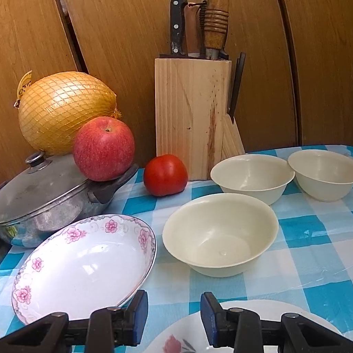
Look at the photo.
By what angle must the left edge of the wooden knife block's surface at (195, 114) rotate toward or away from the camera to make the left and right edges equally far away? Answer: Turn it 12° toward the camera.
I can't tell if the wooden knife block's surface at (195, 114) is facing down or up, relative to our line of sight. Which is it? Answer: Down.
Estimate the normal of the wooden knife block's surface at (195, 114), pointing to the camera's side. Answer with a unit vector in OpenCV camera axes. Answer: x=-0.26, y=0.45, z=-0.85
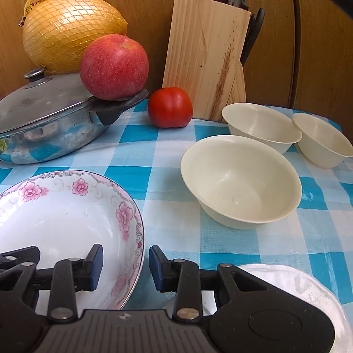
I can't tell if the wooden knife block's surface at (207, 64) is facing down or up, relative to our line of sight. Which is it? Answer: Down.
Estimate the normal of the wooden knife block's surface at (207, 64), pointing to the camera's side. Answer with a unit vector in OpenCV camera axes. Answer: x=-0.24, y=0.62, z=-0.75
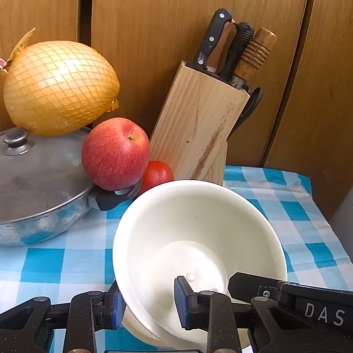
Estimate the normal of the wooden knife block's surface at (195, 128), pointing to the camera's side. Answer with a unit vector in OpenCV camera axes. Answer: x=-0.04, y=0.54, z=-0.84
